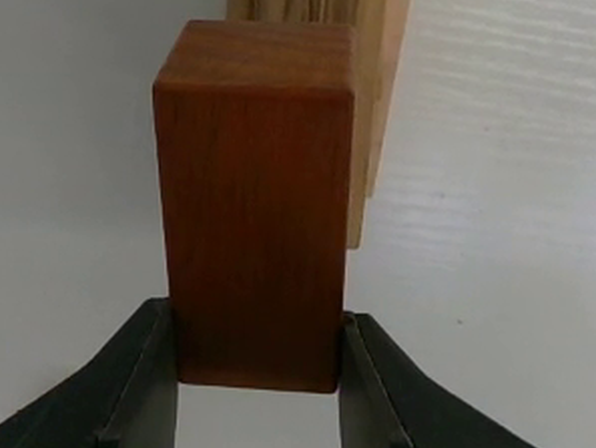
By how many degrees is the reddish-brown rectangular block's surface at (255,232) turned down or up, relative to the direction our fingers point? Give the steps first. Normal (right, down, forward): [-0.06, 0.54, -0.84]
Fingers: [-0.03, -0.77, 0.64]
Result: up by 17°
